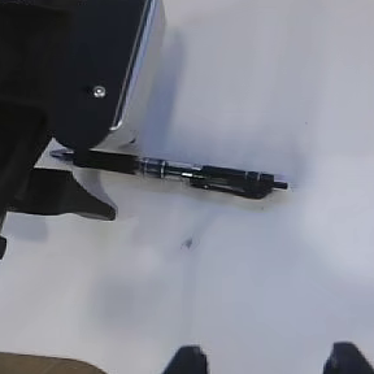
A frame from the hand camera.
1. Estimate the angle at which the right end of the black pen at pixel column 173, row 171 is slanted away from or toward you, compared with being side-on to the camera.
toward by 20 deg
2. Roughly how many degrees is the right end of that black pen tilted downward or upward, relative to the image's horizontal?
down by 9 deg
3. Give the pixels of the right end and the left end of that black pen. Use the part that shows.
column 287, row 189 and column 51, row 152
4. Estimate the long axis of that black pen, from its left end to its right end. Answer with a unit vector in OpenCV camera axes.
(0.94, 0.15, -0.30)
